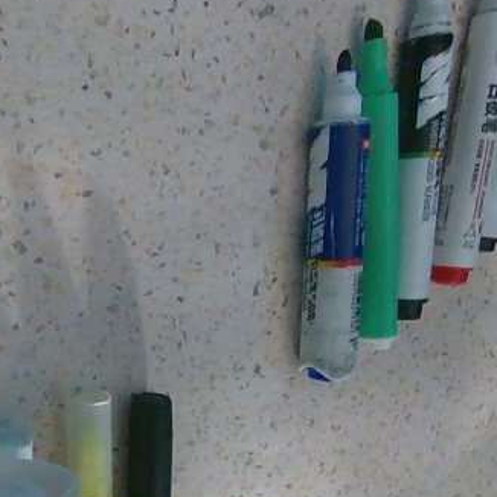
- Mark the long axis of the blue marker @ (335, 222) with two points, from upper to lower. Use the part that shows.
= (344, 50) and (325, 380)
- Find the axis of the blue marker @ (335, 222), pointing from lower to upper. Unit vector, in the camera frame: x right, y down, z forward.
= (0.01, -1.00, -0.05)
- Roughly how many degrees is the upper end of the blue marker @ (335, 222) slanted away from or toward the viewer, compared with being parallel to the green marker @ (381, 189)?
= Away by 6 degrees.
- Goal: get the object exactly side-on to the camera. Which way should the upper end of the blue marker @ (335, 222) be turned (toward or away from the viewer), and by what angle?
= Turn it away from the viewer by 1 degree.
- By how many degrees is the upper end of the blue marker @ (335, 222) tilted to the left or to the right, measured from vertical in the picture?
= Right by 3 degrees.
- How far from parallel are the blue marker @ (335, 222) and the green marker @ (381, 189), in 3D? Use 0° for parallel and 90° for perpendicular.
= 7 degrees.
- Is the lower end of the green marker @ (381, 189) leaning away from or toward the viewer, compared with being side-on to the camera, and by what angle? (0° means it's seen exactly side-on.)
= Away by 5 degrees.
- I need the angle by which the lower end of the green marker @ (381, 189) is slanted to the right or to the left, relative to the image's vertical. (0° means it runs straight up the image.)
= 0 degrees.
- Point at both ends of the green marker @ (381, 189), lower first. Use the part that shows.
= (382, 348) and (379, 18)
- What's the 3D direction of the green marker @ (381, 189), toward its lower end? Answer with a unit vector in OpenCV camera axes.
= (0.07, 0.99, 0.15)
